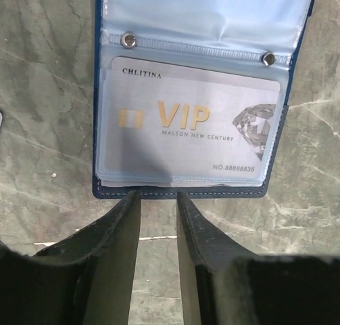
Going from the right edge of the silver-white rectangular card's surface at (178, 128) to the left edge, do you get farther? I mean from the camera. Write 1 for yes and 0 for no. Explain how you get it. Normal (right, down, forward): (0.20, 0.36, -0.91)
Result: 0
